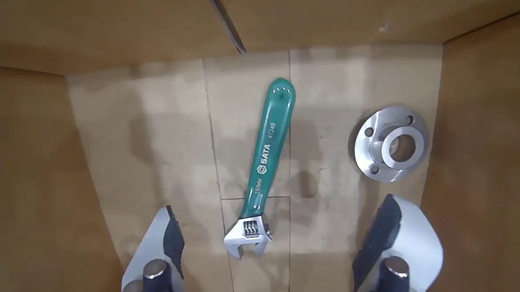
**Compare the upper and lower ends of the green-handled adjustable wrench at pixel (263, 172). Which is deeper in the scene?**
Lower

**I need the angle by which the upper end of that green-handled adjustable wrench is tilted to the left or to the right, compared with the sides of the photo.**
14 deg right

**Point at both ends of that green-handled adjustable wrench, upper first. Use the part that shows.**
(286, 79) and (242, 259)

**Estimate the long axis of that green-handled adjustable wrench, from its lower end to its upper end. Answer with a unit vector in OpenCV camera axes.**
[0.23, -0.96, -0.13]

